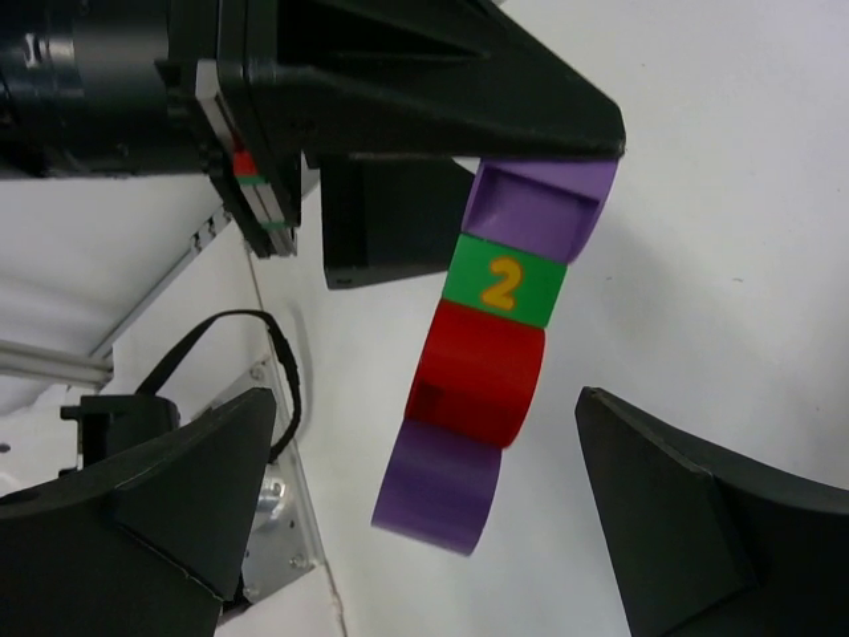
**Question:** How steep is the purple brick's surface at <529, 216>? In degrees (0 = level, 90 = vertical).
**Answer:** 54°

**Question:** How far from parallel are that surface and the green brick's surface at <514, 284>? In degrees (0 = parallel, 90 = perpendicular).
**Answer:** 17°

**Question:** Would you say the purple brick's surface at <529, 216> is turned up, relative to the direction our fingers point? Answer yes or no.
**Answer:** yes

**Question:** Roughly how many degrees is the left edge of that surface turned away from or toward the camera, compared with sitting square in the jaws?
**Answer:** 9° away

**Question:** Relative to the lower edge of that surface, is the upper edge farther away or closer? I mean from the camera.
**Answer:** closer

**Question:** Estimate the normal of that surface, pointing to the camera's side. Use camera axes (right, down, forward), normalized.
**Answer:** (-0.16, 0.54, -0.82)

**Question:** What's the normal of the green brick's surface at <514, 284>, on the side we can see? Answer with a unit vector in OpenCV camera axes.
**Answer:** (-0.11, 0.29, -0.95)

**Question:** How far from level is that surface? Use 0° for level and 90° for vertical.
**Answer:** 43°

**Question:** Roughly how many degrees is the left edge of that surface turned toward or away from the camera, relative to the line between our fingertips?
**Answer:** 6° away

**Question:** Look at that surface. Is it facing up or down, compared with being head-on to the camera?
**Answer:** down

